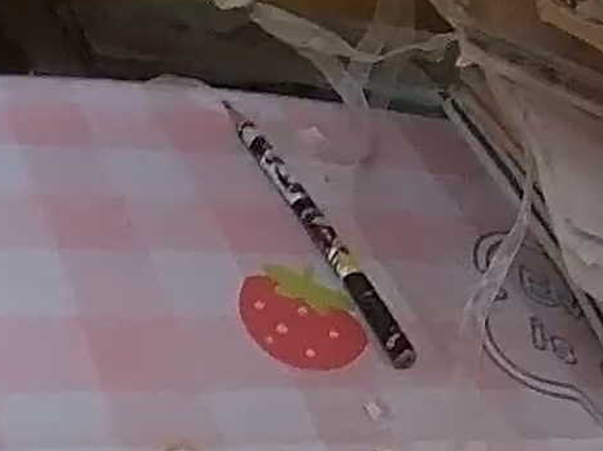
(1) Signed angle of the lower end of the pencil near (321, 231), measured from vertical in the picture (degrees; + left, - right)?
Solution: -35
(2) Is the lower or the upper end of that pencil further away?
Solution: The upper end
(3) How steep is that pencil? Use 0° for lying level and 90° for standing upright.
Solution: 0 degrees
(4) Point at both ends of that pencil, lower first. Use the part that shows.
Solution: (409, 367) and (223, 102)
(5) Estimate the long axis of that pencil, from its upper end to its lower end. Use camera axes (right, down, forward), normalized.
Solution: x=0.44, y=0.61, z=-0.66
